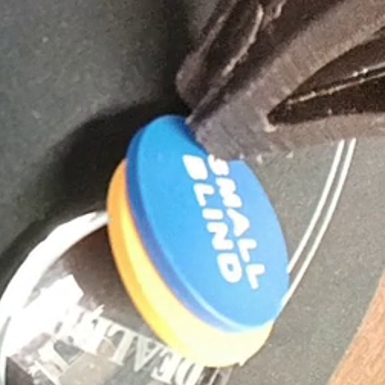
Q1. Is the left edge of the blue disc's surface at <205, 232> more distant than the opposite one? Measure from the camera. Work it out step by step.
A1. Normal (right, down, forward): [0.69, -0.41, -0.59]
Result: no

